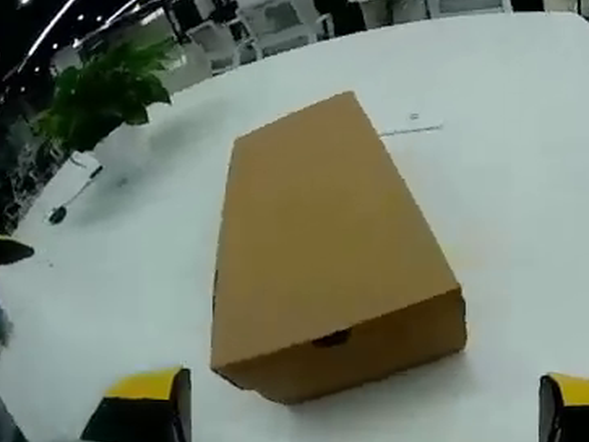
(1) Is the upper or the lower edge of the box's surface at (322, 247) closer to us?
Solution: lower
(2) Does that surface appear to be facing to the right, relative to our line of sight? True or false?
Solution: false
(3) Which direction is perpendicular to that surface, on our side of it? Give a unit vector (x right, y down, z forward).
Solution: [-0.40, -0.68, -0.62]
